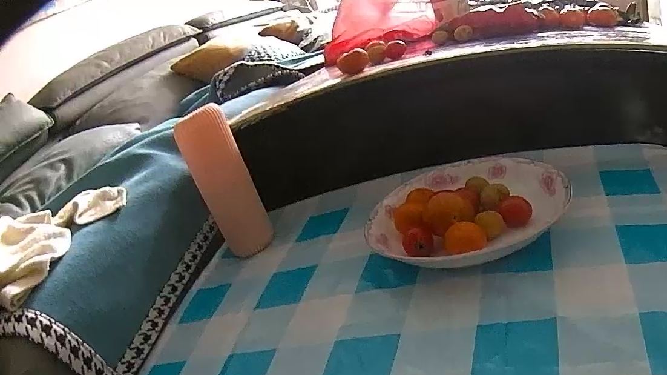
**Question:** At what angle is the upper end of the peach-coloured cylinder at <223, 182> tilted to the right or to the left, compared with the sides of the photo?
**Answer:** 23° to the left

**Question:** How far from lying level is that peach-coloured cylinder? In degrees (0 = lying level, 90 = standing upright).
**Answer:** 84°

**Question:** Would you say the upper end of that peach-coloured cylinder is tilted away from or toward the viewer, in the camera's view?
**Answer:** toward the viewer

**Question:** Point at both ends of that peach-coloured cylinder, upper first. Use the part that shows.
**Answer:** <195, 110> and <255, 253>

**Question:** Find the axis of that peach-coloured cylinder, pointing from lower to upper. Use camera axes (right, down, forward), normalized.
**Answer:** (-0.30, -0.89, -0.34)

